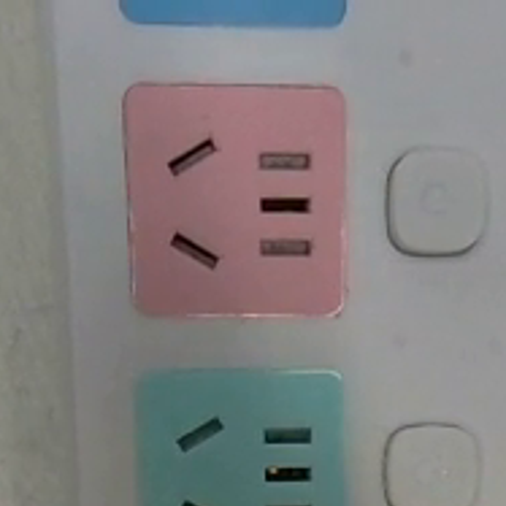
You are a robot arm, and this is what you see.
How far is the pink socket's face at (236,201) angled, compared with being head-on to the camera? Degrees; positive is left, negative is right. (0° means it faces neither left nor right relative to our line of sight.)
-3
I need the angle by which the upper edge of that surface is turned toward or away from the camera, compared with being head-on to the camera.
6 degrees away.
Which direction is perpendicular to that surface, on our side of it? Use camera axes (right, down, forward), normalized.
[0.07, -0.07, -1.00]
